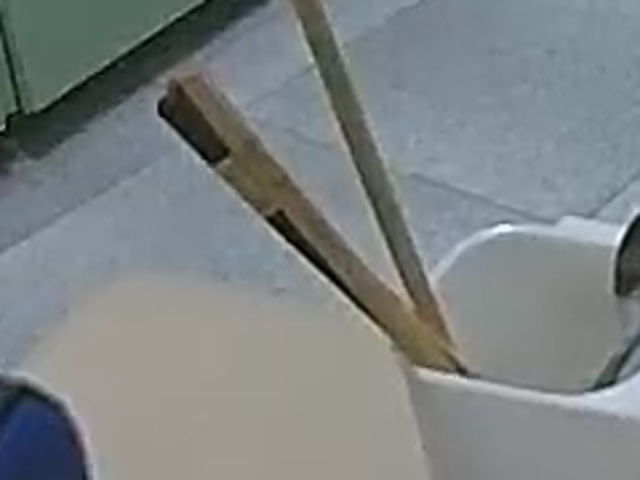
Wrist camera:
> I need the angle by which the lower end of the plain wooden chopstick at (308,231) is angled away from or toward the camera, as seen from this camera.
29° away
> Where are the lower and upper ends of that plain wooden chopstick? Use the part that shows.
(451,377) and (169,81)
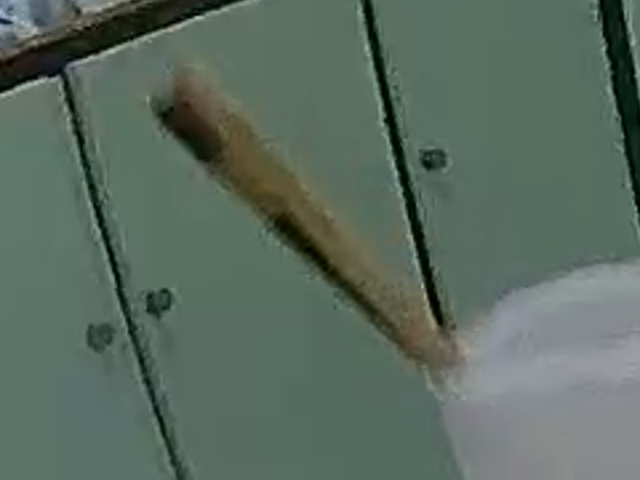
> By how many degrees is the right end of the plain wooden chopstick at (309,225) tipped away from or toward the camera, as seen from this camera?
5° away
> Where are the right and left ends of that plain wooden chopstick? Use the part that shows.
(457,367) and (165,83)
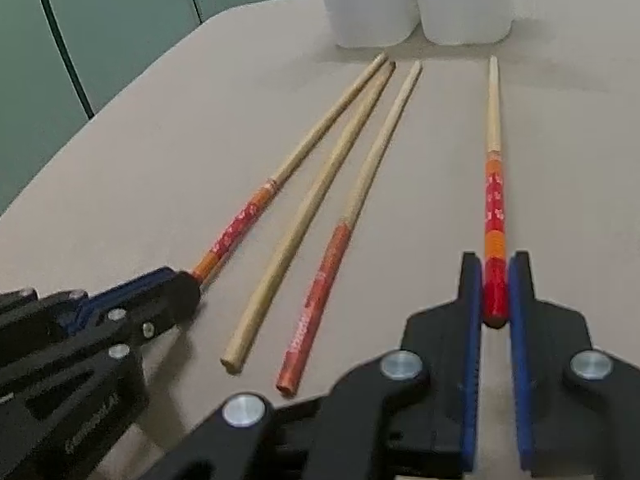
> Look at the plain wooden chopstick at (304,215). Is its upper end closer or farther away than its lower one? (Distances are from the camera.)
Farther away
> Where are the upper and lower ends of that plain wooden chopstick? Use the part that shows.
(392,63) and (227,371)
